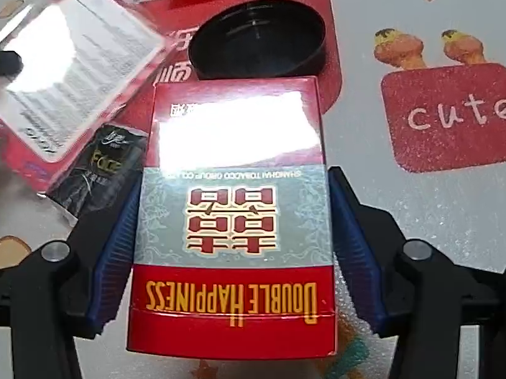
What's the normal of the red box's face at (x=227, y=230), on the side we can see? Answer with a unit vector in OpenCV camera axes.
[-0.06, -0.33, -0.94]
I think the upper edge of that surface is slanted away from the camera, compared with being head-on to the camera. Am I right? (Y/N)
Y
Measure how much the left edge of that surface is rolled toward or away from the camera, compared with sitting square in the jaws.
6 deg away from the camera.
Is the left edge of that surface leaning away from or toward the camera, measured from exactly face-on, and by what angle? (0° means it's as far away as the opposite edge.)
7 deg away from the camera.
